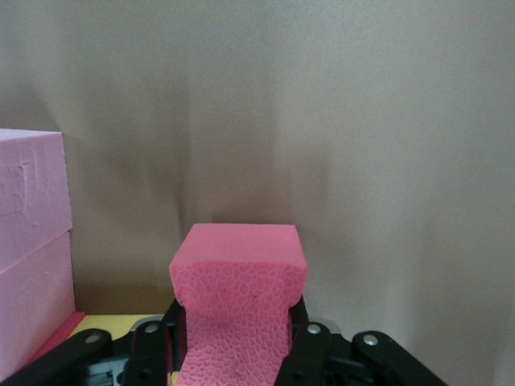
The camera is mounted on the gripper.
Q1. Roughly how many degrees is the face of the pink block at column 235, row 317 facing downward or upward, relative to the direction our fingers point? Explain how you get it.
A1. Normal (right, down, forward): [0.03, 0.21, -0.98]
Fingers: [0.01, -0.08, 1.00]
Result: Downward by 8°.

